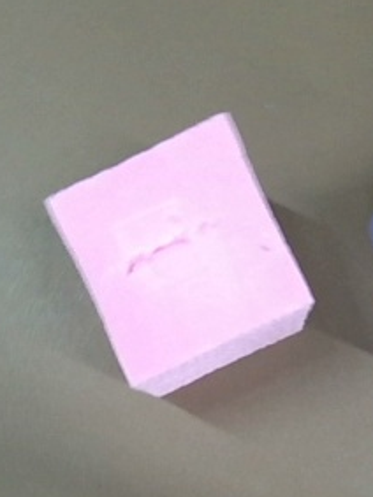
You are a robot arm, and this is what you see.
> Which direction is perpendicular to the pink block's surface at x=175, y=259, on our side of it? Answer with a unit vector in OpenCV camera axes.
x=-0.10, y=-0.25, z=-0.96
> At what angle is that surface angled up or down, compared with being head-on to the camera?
14 degrees up
